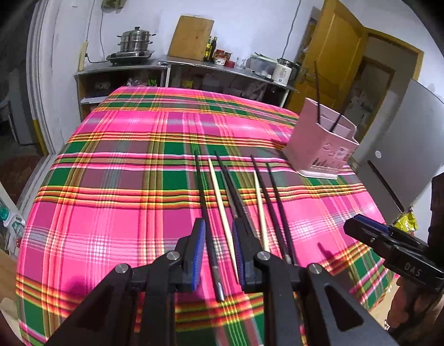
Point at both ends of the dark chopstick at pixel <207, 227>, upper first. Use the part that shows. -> <195, 152> and <221, 301>
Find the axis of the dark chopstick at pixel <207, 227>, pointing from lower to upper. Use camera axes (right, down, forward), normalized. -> [-0.20, -0.70, 0.69]
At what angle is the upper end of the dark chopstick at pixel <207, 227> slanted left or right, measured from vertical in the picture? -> left by 10 degrees
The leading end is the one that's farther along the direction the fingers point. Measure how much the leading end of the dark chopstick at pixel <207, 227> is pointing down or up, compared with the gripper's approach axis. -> up by 32 degrees
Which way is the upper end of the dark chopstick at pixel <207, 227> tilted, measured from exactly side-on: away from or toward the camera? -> away
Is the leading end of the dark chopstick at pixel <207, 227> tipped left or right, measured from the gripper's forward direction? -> left
